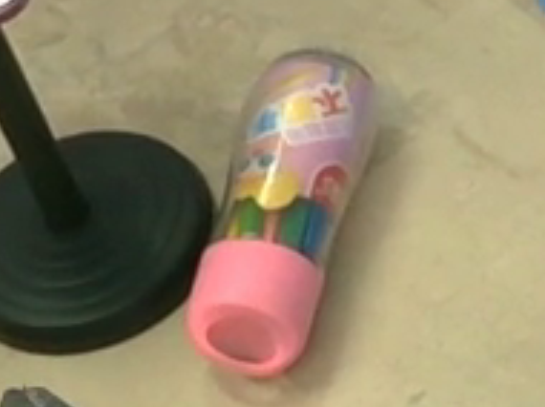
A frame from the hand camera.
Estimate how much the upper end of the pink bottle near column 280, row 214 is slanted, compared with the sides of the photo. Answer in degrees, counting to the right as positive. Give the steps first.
Ends: upper column 327, row 51; lower column 234, row 372
Result: 16
